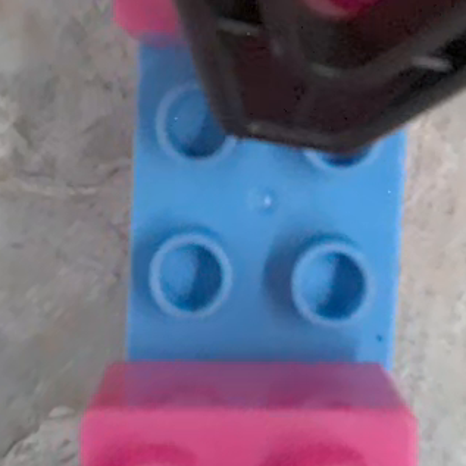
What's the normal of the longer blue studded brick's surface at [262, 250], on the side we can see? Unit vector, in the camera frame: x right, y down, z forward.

[-0.03, 0.04, -1.00]

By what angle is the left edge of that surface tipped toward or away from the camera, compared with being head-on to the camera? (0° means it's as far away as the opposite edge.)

0 degrees

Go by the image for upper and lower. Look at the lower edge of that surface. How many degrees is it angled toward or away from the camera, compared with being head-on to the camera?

3 degrees away

